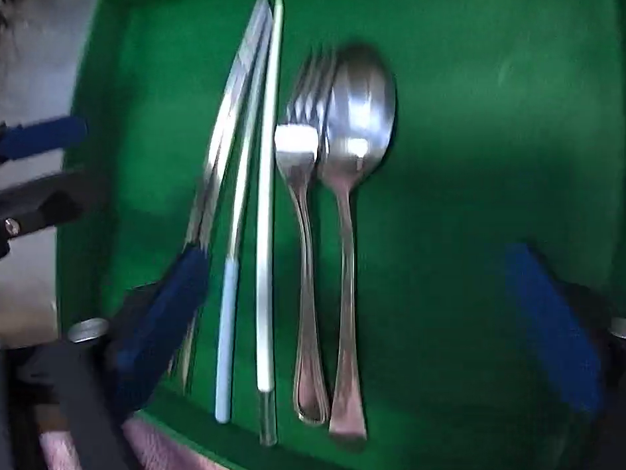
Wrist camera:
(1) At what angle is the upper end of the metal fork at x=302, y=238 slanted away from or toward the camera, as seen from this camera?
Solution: toward the camera by 12 degrees
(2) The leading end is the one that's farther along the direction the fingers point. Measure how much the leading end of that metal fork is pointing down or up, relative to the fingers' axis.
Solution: up by 71 degrees
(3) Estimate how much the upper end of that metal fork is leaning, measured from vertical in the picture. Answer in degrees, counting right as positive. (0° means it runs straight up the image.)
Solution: -2
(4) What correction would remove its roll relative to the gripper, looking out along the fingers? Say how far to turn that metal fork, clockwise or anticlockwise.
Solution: turn it clockwise by 2 degrees
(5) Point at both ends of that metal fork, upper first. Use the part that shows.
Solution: x=299, y=50 and x=314, y=425
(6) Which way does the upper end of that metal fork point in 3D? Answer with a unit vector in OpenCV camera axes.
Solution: (-0.03, -0.99, -0.15)
